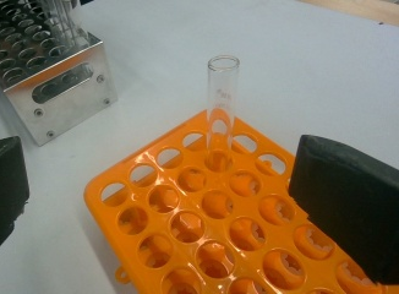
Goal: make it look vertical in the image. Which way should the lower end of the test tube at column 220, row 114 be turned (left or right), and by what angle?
Turn it 4° right

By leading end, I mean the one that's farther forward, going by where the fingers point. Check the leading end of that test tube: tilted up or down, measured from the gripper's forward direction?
Down

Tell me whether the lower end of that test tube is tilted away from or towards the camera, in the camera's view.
Away

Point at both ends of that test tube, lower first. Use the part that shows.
column 216, row 171 and column 224, row 55

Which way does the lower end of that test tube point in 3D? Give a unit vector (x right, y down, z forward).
[0.01, 0.65, 0.76]

